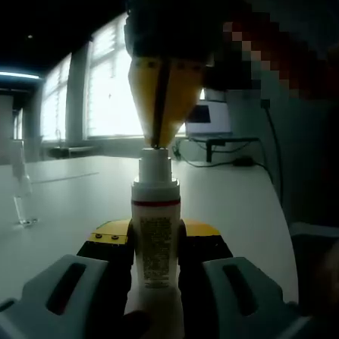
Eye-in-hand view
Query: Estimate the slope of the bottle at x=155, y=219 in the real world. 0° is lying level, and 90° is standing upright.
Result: 84 degrees
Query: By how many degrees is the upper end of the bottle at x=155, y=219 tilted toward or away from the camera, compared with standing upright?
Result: 6 degrees away from the camera
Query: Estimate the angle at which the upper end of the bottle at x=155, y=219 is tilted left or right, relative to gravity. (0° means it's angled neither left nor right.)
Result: 1 degree right
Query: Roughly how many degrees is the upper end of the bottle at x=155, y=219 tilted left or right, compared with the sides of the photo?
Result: 0 degrees
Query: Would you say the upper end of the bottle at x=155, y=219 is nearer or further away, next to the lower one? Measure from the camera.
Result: Nearer
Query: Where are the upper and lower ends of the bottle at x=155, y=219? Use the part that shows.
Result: x=155, y=148 and x=155, y=288
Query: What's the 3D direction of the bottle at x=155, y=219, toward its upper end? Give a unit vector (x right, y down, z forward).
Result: (-0.01, -1.00, -0.08)
